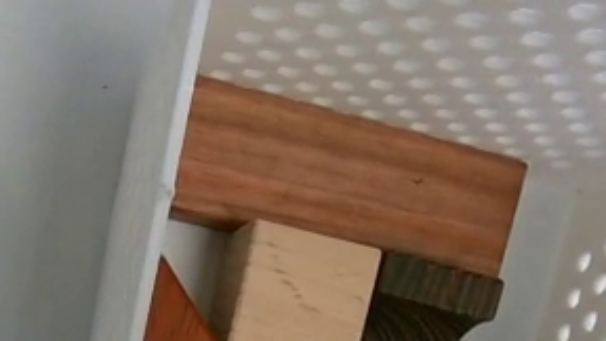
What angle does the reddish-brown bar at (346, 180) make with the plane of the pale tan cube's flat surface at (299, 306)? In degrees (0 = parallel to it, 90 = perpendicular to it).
0°

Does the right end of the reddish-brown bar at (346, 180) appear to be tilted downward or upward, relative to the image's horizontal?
down

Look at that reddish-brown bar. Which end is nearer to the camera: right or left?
left

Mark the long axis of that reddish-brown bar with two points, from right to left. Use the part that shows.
(519, 216) and (182, 146)

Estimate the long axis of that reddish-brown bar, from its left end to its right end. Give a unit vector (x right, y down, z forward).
x=0.94, y=0.21, z=0.27

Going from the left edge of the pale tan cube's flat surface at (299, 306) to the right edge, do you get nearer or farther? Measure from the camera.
farther

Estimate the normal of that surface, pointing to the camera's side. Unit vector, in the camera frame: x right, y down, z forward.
x=0.30, y=-0.16, z=-0.94

